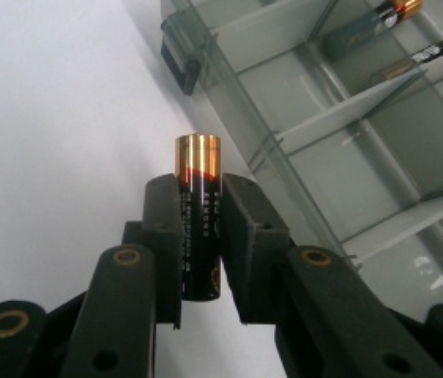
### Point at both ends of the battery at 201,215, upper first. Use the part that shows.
197,134 and 205,300

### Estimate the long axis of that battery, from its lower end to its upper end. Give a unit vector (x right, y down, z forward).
(-0.05, -1.00, -0.01)

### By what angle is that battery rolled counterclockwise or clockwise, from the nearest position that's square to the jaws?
3 degrees counterclockwise.

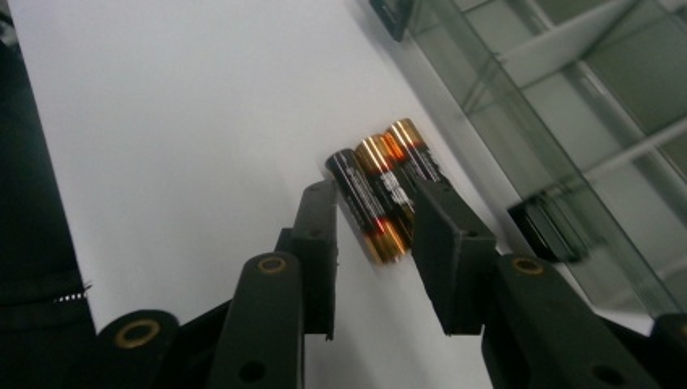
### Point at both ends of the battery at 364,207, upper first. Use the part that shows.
336,152 and 393,262

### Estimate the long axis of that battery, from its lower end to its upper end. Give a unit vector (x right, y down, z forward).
(-0.45, -0.87, 0.22)

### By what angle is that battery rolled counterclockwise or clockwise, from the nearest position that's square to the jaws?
31 degrees counterclockwise.

